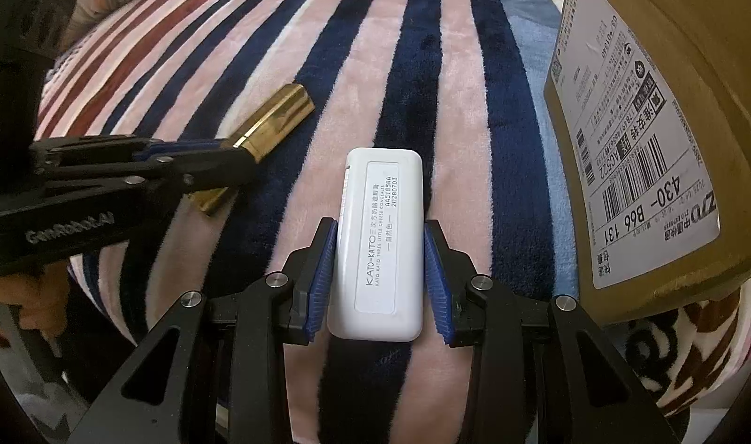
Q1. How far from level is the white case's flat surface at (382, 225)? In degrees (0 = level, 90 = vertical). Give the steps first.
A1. Normal (right, down, forward): (-0.06, -0.38, -0.92)
Up: (-0.07, -0.36, -0.93)
Result: 1°

